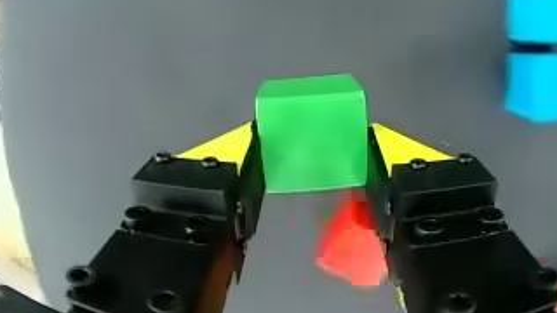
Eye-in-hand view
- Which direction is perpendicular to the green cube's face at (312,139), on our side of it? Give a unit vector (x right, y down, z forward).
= x=-0.08, y=0.37, z=-0.93
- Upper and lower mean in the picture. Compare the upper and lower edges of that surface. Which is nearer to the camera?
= the upper edge
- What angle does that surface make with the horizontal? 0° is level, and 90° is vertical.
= 5 degrees
